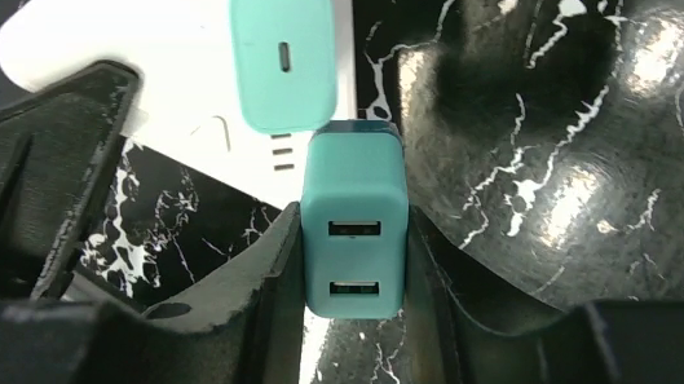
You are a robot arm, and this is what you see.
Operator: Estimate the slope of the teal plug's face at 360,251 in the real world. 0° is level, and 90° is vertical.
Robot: 25°.
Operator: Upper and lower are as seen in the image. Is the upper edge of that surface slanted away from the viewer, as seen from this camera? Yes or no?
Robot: No.
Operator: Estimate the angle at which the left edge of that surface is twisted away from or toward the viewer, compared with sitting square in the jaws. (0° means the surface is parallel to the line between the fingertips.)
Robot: 1° toward the viewer.
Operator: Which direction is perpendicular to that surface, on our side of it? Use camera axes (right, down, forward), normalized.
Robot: (-0.02, 0.48, -0.88)
